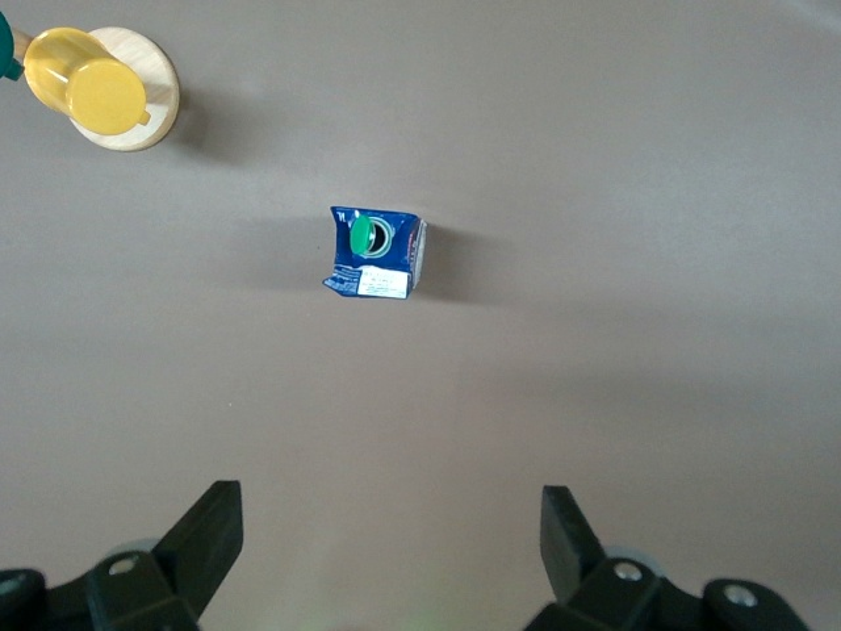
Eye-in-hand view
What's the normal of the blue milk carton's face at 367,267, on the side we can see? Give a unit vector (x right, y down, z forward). [0.00, -0.05, -1.00]
